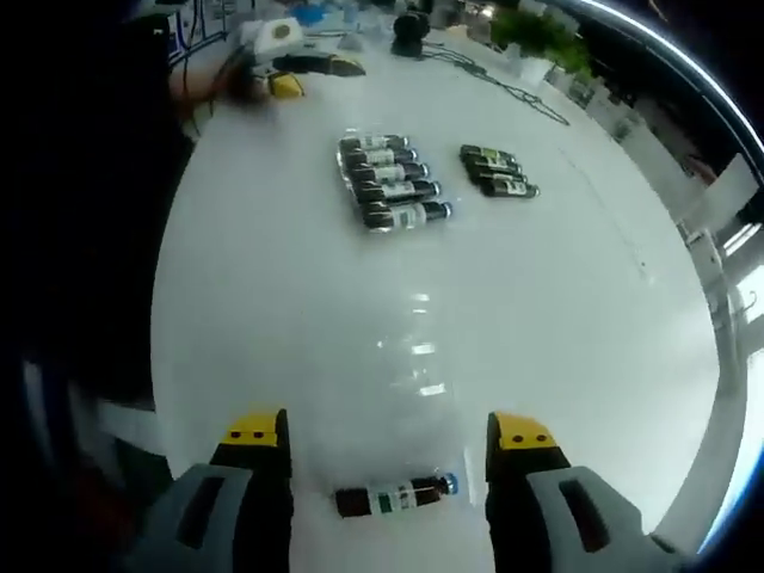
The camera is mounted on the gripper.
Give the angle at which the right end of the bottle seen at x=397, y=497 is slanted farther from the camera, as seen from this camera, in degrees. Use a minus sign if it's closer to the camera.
8
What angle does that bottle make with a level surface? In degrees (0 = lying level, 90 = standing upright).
3 degrees.
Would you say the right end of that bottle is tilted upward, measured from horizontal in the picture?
Yes.
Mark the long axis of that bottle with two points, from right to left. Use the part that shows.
x=457, y=482 and x=336, y=505
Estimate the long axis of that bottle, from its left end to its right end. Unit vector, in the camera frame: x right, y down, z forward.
x=0.98, y=-0.05, z=0.19
